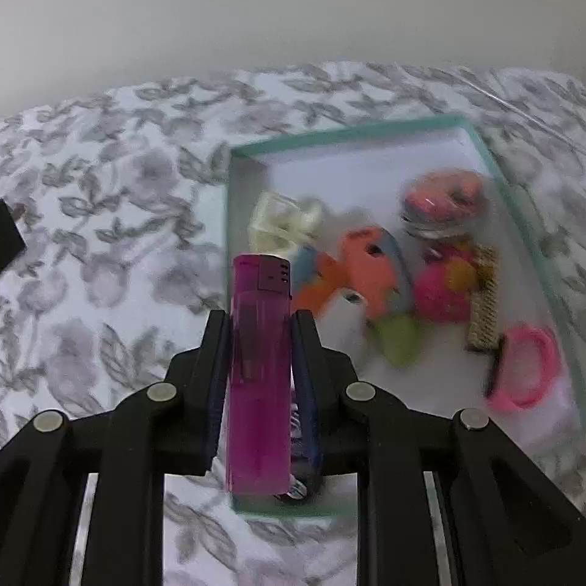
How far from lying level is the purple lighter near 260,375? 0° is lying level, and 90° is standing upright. 7°
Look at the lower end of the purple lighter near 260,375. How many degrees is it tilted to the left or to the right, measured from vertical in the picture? 0°
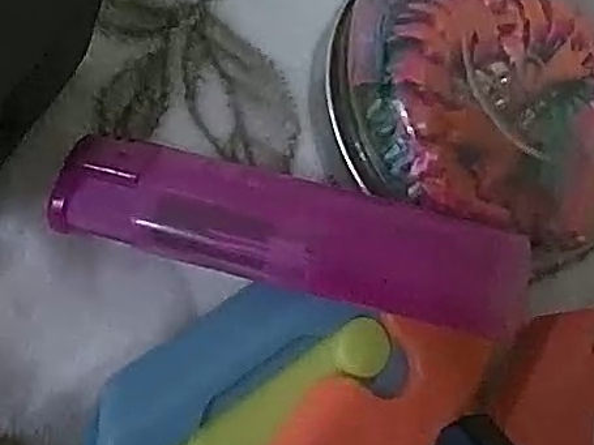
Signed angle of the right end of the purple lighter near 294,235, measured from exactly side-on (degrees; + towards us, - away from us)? 0
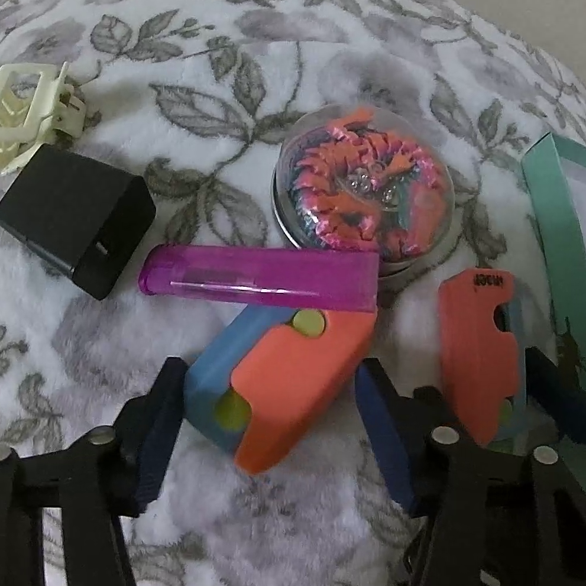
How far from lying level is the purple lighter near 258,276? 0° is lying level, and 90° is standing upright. 18°
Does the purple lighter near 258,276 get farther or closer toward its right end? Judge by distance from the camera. closer
